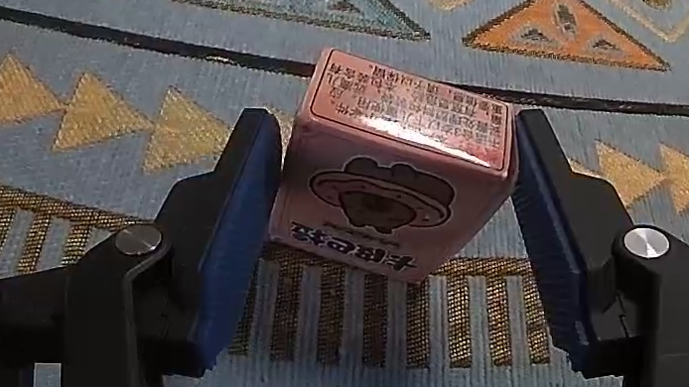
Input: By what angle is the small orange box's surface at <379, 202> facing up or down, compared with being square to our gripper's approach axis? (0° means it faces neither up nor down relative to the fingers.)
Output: 20° down
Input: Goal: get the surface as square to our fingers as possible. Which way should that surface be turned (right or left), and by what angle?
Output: turn it 12° right
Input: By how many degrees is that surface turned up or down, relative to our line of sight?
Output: 57° down
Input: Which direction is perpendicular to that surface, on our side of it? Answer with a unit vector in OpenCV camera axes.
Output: [-0.24, 0.81, -0.53]
